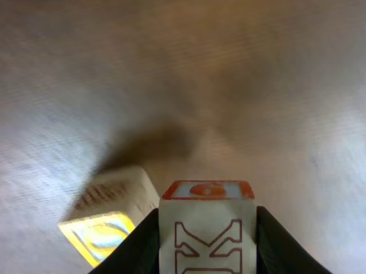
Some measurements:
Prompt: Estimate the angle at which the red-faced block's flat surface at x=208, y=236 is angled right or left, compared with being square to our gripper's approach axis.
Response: 0°

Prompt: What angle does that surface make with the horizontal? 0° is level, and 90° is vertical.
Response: 24°

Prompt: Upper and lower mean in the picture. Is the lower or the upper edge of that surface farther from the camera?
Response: lower

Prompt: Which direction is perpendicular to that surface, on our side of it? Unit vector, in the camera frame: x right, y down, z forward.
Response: [-0.10, 0.11, -0.99]

